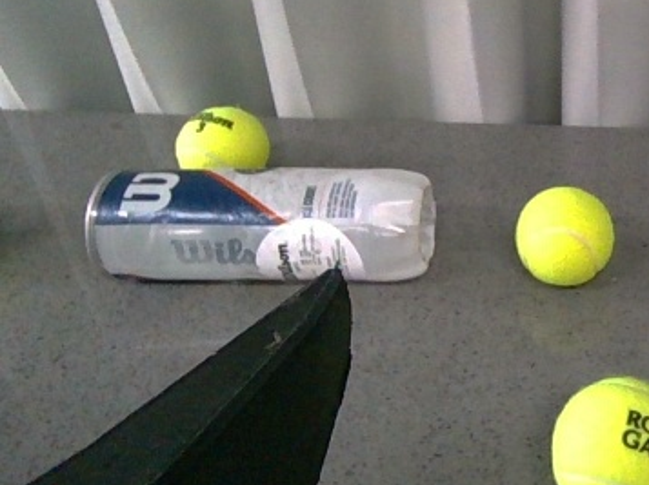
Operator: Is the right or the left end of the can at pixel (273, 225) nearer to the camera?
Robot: Right.
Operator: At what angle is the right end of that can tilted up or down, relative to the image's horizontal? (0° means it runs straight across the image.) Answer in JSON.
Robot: {"direction": "up", "degrees": 1}
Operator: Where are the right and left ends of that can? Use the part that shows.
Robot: (433, 222) and (85, 229)
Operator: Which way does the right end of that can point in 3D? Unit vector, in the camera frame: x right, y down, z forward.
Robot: x=0.95, y=0.00, z=-0.32
